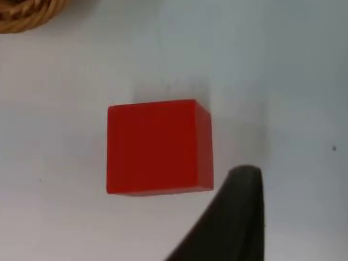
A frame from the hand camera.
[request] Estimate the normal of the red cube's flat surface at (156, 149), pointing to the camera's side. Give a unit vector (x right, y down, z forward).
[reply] x=-0.25, y=-0.17, z=-0.95
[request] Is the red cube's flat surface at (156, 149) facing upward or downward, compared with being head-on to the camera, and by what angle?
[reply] 8° upward
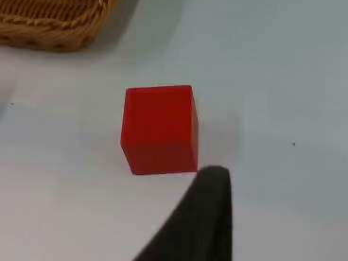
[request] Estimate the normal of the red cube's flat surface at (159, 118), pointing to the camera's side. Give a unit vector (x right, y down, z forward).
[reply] x=-0.15, y=-0.53, z=-0.84
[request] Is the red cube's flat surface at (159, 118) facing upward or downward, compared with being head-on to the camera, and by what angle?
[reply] 34° upward
